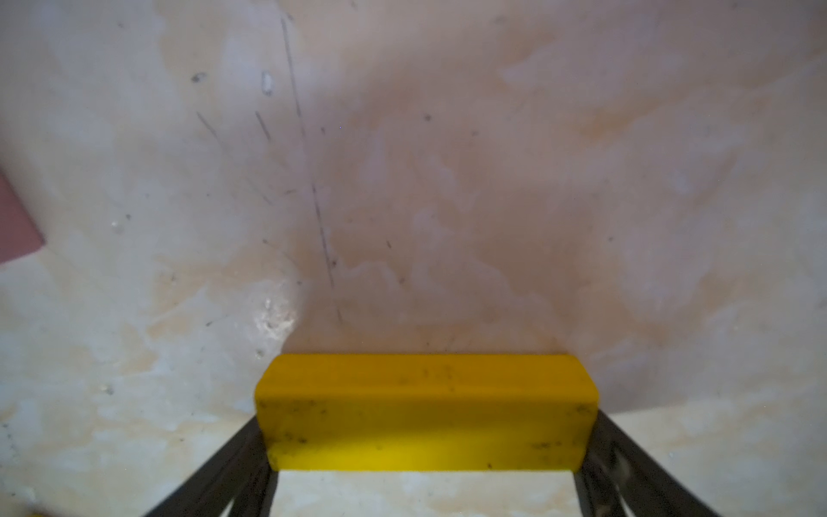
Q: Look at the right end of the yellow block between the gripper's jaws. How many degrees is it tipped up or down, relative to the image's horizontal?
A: 1 degree up
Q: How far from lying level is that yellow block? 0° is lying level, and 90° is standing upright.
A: 0 degrees
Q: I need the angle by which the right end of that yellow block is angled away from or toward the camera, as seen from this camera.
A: 2 degrees away
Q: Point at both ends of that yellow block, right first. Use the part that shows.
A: (x=602, y=413) and (x=250, y=417)
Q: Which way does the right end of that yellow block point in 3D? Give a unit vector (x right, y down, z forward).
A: x=1.00, y=-0.01, z=-0.01
